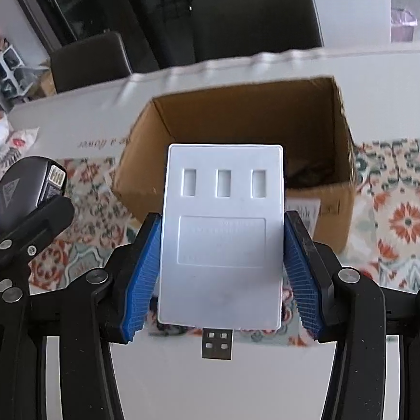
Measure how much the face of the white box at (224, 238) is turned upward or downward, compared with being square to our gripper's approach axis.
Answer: 35 deg upward
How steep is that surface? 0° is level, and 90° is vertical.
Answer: 26 deg
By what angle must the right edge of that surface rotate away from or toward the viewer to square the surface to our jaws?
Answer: Turn it 5 deg away from the viewer
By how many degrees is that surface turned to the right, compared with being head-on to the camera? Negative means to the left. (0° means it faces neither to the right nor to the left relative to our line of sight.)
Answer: -4
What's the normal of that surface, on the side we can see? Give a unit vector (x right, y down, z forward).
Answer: [-0.11, -0.13, -0.99]
